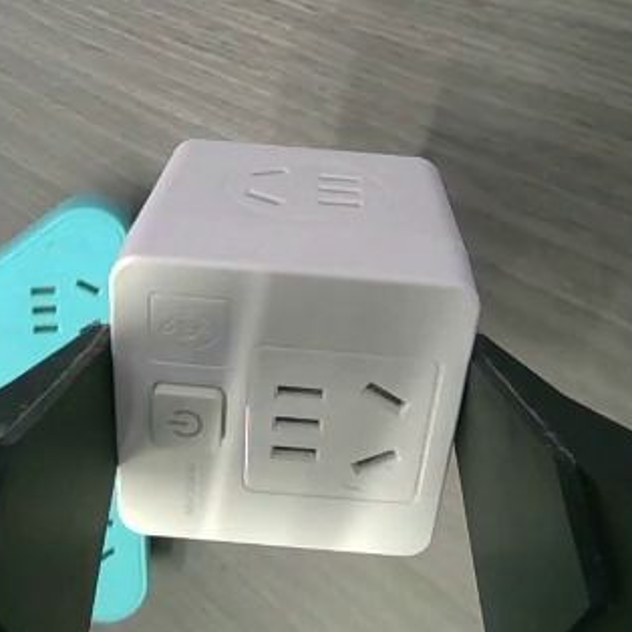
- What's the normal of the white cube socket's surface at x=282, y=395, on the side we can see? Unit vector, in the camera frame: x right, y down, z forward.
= (-0.06, 0.43, -0.90)
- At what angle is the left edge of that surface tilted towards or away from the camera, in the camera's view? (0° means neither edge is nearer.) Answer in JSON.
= {"direction": "away", "degrees": 6}
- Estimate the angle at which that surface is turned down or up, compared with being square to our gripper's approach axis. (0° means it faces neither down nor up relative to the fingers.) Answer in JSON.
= {"direction": "up", "degrees": 29}
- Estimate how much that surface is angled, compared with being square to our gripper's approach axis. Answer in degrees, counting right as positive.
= -4
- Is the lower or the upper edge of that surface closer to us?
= upper
